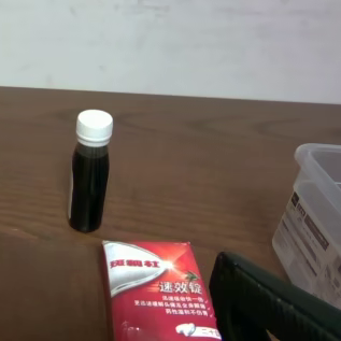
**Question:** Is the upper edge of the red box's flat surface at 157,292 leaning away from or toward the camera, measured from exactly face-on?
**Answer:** away

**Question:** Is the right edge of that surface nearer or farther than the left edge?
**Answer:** farther

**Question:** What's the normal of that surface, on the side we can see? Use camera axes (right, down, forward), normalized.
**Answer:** x=0.18, y=-0.82, z=-0.54

